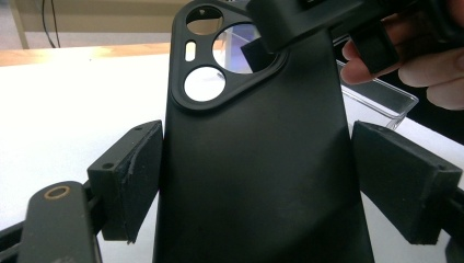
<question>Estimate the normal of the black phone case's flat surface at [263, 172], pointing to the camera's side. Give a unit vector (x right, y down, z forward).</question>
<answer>(-0.03, -0.33, -0.95)</answer>
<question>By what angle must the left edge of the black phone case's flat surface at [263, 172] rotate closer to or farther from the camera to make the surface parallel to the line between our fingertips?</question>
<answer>Turn it closer to the camera by 2 degrees.</answer>
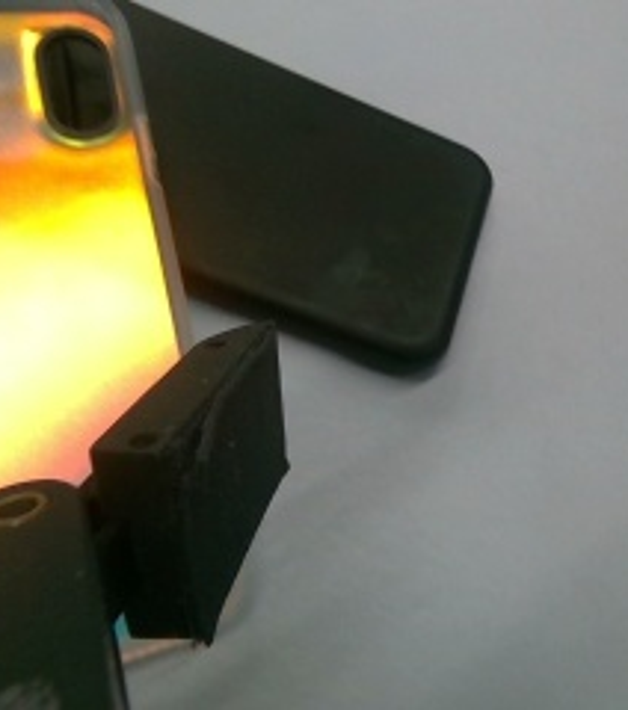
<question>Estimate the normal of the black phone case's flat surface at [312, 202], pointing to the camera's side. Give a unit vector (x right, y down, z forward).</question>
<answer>(0.12, -0.40, -0.91)</answer>
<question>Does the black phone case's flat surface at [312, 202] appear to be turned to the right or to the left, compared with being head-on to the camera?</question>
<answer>Right.</answer>
